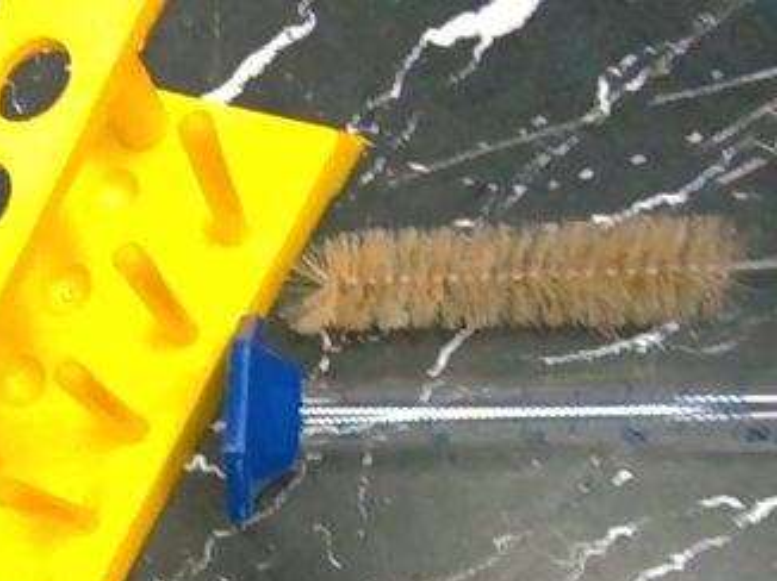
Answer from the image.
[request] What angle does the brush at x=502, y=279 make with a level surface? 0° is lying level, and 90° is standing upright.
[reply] 4°
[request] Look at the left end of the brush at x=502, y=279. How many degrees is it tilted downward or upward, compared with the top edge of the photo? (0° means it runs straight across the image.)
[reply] 2° down
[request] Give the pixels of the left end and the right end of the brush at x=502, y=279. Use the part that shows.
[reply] x=286, y=285 and x=775, y=268
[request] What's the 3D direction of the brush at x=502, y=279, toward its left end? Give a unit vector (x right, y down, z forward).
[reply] [-1.00, -0.04, 0.01]
